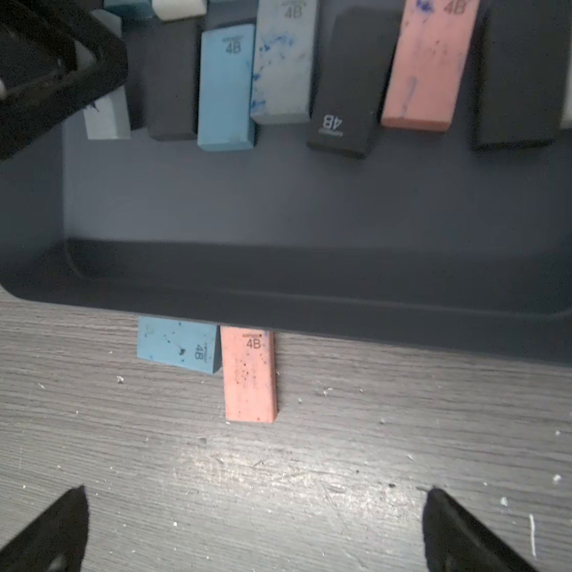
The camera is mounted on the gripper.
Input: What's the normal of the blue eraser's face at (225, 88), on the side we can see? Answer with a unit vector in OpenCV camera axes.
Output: [-0.26, 0.02, -0.97]
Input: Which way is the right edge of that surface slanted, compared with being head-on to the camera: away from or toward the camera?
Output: toward the camera
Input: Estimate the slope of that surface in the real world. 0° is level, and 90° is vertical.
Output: 2 deg
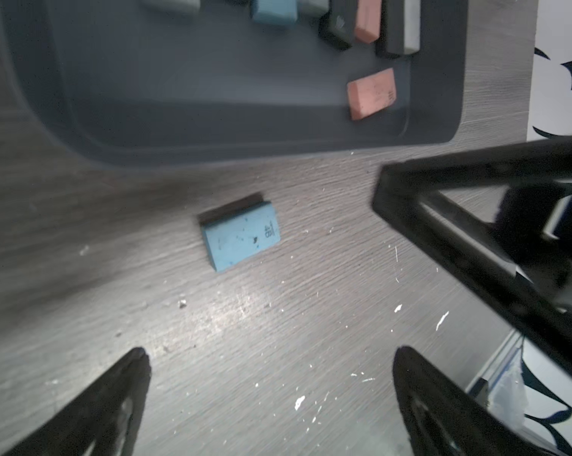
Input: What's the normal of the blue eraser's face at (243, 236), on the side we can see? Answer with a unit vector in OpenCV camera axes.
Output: [0.60, 0.16, -0.78]
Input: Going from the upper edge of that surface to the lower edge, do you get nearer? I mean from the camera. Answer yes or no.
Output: no
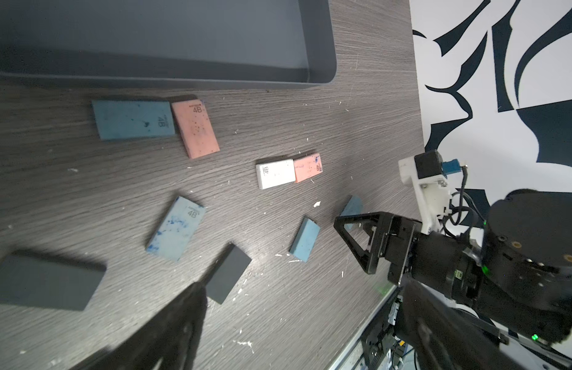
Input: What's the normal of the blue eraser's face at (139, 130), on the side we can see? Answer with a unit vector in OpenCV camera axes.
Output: [0.58, 0.07, -0.81]
